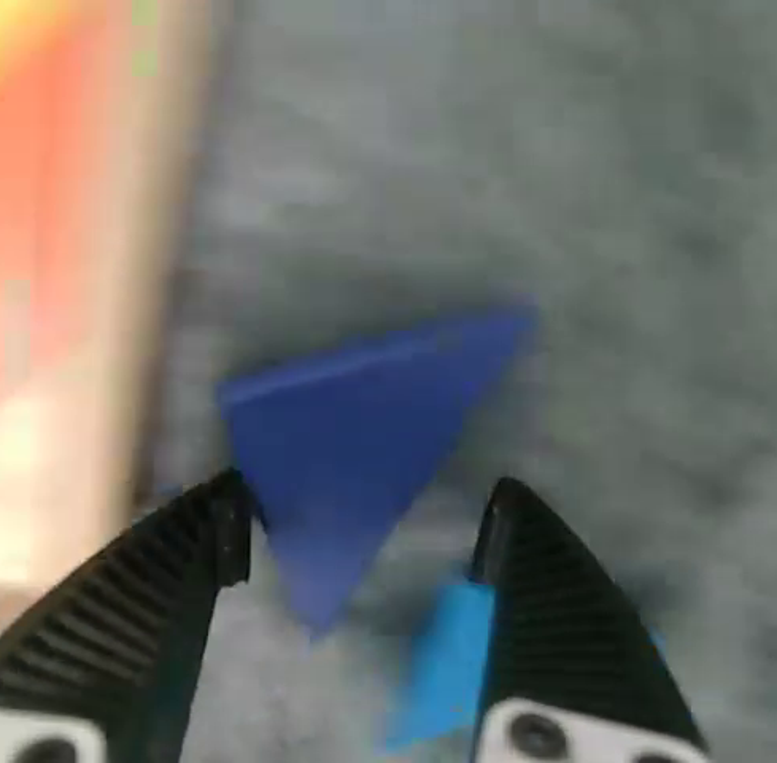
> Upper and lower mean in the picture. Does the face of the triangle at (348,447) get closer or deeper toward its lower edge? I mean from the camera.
Deeper.
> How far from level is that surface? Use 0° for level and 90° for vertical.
4 degrees.
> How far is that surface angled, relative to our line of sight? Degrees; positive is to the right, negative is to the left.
0
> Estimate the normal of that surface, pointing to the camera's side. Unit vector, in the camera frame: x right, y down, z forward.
(0.06, 0.37, -0.93)
